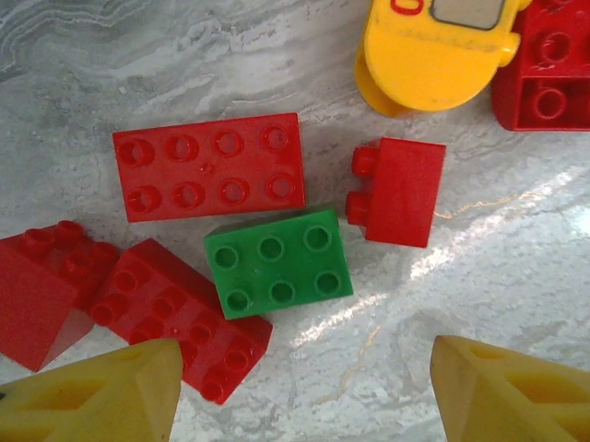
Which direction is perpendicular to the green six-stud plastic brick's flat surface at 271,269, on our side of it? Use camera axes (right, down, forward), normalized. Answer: x=-0.07, y=0.15, z=-0.99
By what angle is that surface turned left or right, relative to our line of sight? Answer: 8° left
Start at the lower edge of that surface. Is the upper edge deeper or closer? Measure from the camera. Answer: Closer
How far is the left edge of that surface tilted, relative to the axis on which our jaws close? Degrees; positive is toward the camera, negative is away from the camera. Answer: -3
